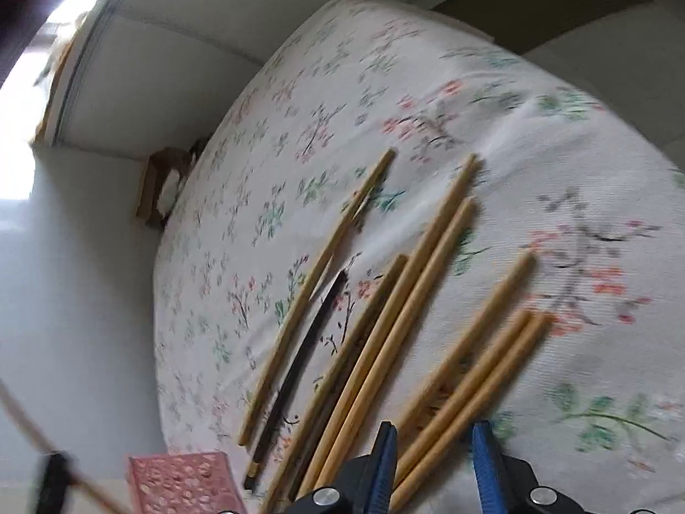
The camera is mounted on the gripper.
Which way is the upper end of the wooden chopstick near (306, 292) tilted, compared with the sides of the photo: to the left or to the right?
right
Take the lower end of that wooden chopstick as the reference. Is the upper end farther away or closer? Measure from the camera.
closer
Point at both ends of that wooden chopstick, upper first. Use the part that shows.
(392, 149) and (241, 445)
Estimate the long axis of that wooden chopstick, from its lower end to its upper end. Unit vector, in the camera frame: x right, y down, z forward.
x=0.48, y=-0.85, z=-0.24
